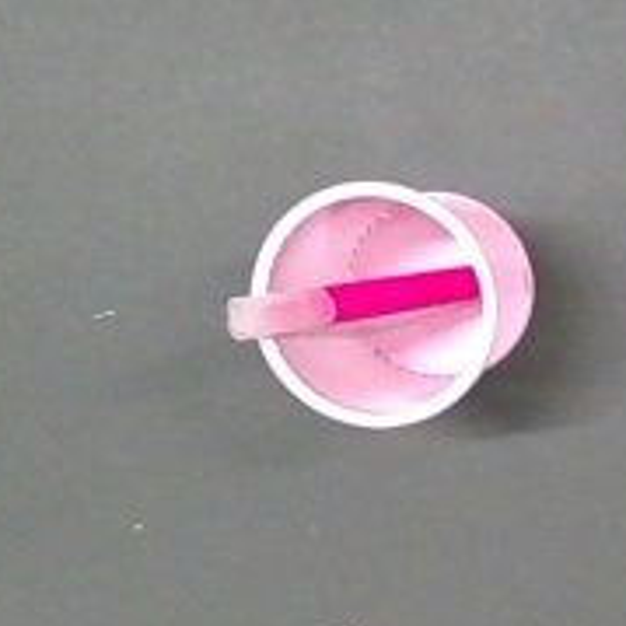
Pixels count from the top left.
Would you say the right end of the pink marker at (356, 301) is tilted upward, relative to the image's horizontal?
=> Yes.
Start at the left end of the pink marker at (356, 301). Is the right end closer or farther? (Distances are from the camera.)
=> Farther.
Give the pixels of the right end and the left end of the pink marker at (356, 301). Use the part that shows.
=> (478, 280) and (227, 323)
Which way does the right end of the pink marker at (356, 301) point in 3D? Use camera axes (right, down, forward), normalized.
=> x=0.81, y=-0.16, z=0.56
